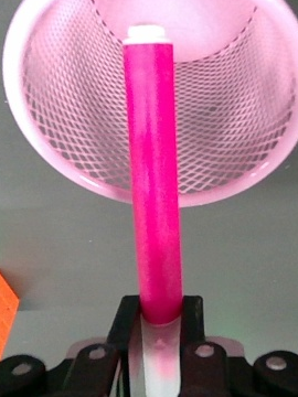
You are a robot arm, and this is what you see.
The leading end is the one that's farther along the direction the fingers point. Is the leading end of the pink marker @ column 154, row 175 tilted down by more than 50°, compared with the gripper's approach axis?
yes
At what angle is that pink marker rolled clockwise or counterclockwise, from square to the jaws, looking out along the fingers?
0°
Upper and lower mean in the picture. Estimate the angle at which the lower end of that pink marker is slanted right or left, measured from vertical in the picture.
3° right
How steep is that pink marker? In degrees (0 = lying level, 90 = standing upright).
24°
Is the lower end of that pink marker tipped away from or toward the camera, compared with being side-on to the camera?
away from the camera
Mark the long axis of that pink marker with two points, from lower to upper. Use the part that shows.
column 162, row 324 and column 146, row 25
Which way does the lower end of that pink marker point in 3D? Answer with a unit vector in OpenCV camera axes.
[0.05, 0.92, 0.40]
